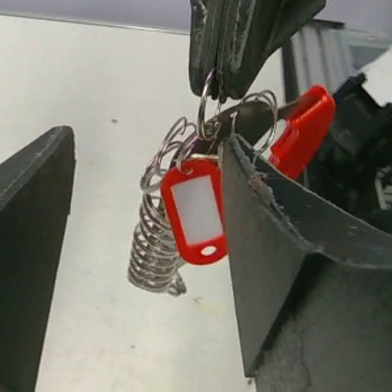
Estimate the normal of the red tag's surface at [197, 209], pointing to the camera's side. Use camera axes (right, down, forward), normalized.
x=-0.10, y=0.46, z=-0.88
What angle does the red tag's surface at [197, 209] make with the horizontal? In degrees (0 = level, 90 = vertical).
61°.
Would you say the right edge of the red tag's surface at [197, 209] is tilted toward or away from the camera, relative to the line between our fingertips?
Toward the camera.
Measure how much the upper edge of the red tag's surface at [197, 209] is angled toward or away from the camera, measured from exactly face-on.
29° toward the camera.
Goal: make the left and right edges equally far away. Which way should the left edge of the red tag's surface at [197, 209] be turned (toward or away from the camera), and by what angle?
Turn it 6° toward the camera.
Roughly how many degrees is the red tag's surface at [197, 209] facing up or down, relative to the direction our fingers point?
35° up.
